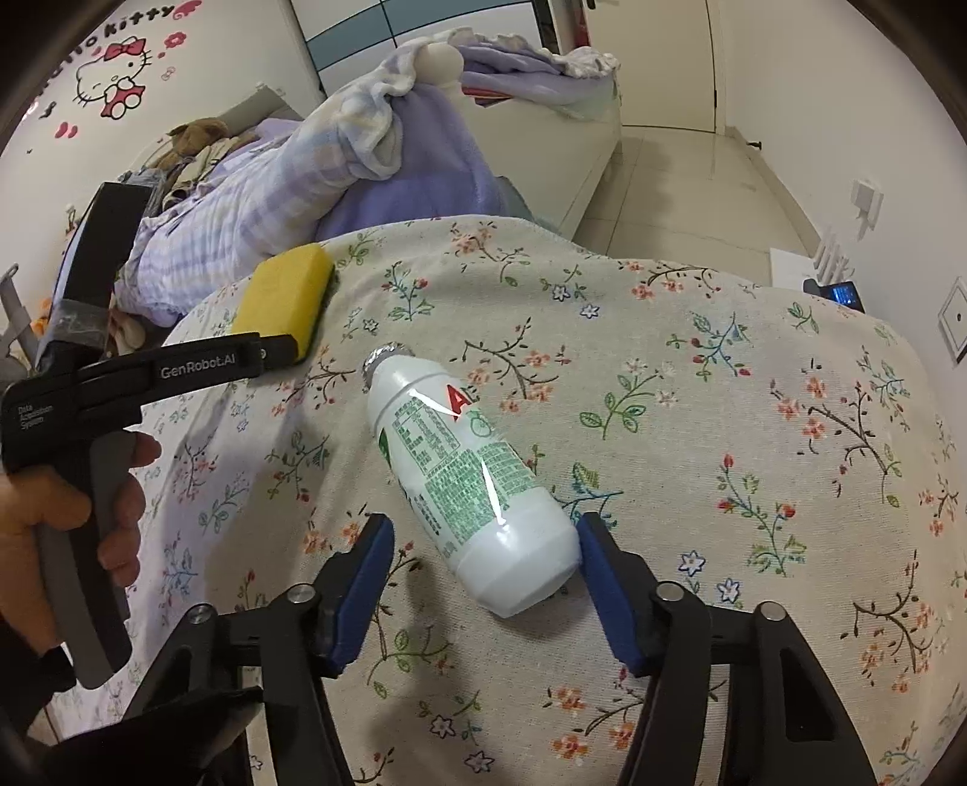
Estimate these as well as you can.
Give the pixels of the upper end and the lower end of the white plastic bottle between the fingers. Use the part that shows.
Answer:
[377, 348] and [544, 599]
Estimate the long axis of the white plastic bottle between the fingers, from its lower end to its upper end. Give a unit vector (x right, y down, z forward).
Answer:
[-0.53, -0.65, 0.55]
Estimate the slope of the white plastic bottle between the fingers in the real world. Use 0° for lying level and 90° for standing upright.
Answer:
4°
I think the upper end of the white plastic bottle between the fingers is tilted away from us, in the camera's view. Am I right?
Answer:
yes
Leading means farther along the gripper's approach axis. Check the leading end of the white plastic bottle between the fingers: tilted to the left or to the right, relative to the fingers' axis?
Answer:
to the left
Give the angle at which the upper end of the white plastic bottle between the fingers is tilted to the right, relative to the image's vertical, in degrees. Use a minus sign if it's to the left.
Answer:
-34
